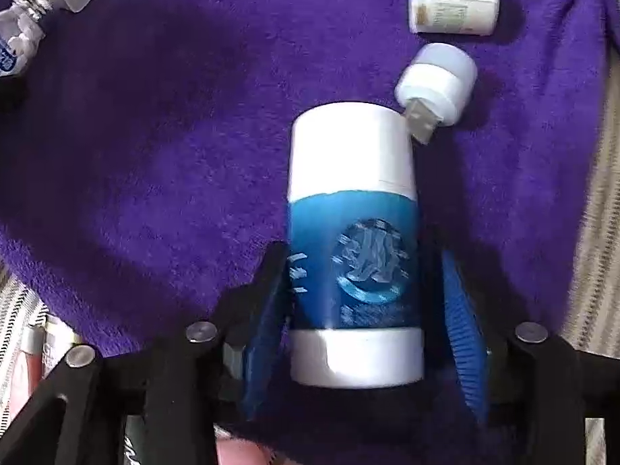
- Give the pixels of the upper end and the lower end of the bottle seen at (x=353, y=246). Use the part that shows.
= (x=357, y=102) and (x=350, y=388)
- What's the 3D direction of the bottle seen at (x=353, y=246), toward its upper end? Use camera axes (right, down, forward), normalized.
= [0.06, -0.98, 0.21]
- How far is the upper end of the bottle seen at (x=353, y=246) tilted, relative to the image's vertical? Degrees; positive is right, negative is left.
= 1
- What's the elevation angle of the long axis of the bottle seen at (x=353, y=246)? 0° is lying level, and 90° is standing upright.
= 0°
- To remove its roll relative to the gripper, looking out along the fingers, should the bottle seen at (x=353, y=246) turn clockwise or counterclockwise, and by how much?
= turn it counterclockwise by 1°
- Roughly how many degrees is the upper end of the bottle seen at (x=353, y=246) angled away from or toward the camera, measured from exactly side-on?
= away by 12°
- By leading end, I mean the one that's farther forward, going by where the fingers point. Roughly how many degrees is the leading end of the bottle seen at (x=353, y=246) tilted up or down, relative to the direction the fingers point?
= up by 51°
